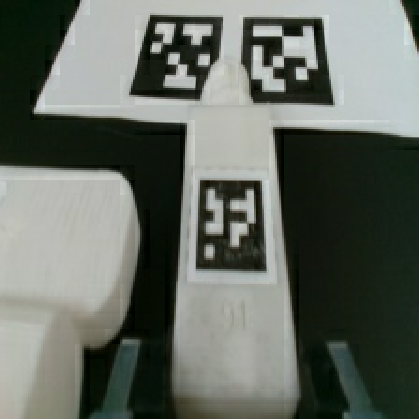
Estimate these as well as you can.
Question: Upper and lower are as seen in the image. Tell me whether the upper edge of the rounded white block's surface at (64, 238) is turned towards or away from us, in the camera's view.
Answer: Away

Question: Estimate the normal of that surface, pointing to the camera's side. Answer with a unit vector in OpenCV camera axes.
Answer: (-0.04, -0.66, -0.75)

